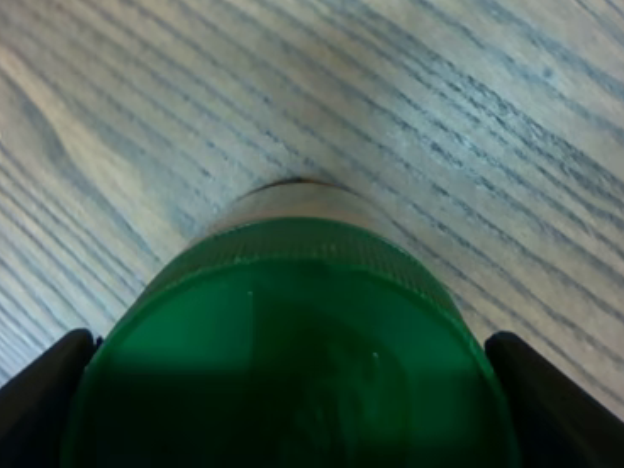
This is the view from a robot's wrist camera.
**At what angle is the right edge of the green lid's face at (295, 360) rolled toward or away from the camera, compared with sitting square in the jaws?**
2 deg away

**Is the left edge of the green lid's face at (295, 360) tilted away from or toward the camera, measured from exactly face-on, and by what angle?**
0 deg

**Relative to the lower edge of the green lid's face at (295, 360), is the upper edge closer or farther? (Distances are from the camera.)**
closer

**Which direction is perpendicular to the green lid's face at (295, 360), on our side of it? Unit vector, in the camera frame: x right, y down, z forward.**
(0.03, 0.14, -0.99)

